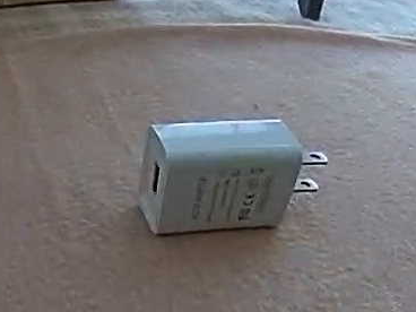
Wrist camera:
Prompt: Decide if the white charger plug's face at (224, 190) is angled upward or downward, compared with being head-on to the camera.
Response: down

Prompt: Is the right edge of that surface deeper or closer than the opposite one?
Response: deeper

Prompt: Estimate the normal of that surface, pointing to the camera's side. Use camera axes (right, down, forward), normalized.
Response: (0.31, 0.56, -0.77)

